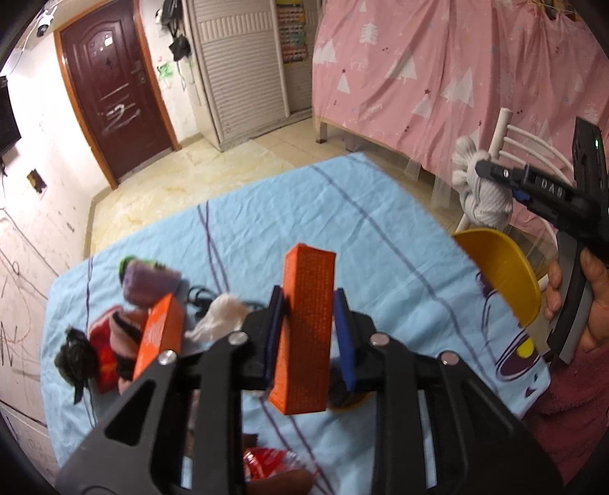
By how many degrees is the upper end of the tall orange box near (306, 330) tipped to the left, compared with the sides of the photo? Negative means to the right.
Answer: -3
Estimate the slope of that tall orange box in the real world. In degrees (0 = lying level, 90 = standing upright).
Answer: 21°
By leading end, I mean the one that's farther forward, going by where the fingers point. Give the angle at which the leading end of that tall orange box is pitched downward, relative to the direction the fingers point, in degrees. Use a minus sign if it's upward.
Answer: -55
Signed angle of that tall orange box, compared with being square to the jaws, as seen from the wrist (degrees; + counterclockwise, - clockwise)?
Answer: -3
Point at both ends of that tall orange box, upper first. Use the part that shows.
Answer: (310, 244) and (301, 415)
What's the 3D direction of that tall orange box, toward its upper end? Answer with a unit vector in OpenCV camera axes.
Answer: x=0.06, y=-0.95, z=0.30
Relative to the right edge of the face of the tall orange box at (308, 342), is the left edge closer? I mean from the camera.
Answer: yep
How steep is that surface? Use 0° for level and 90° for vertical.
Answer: 30°
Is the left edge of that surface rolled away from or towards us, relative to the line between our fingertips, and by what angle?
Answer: towards by 16°
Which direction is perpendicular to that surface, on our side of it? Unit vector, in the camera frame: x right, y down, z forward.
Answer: x=0.28, y=-0.28, z=-0.92
